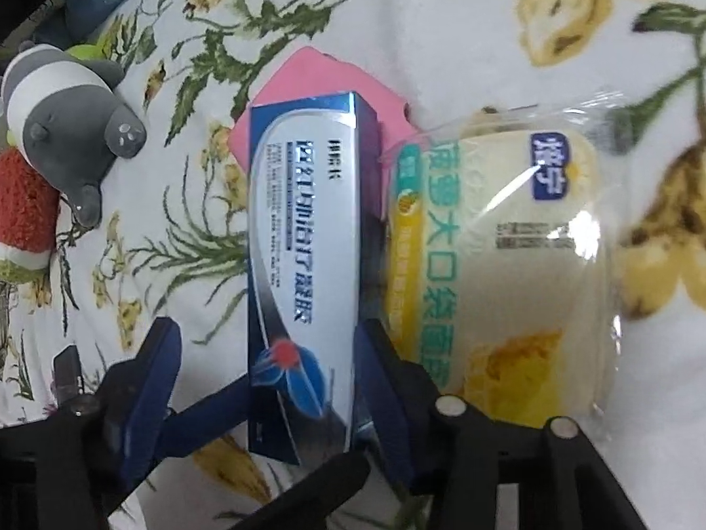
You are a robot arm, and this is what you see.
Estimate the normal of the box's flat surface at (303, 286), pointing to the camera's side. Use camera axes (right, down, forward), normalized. [-0.30, 0.07, -0.95]
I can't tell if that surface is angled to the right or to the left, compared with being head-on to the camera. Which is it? left
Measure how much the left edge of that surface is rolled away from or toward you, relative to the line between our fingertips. away by 29 degrees
